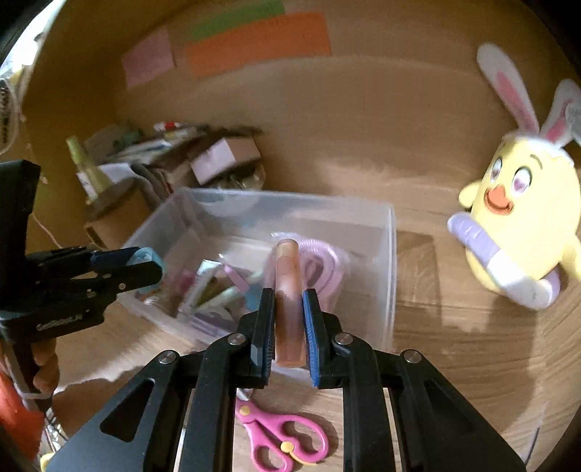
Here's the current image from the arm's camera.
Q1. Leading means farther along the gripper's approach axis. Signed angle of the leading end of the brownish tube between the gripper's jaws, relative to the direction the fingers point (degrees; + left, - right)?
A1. 1

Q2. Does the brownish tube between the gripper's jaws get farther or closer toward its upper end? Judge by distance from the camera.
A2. Farther.

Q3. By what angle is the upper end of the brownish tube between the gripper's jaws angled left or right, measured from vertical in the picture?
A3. 2° left.

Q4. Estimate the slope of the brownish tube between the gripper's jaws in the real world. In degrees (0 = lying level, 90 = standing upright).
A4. 1°.

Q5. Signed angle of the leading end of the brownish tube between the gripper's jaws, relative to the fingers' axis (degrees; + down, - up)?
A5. -28

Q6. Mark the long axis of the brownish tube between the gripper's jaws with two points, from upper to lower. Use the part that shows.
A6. (287, 239) and (291, 368)

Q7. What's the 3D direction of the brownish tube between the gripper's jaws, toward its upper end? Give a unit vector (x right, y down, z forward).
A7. [-0.03, -0.66, 0.75]

